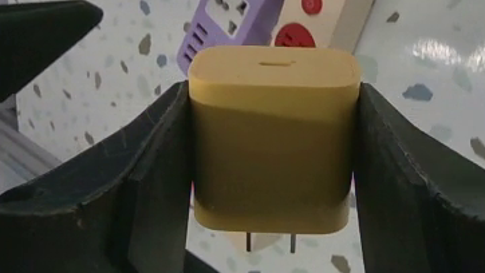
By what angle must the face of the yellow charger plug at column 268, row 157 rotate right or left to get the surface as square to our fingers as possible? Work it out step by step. Normal (right, down, forward): (-0.11, 0.44, -0.89)
Fingers: (0.04, -0.88, 0.48)
Result: turn it right by 3°
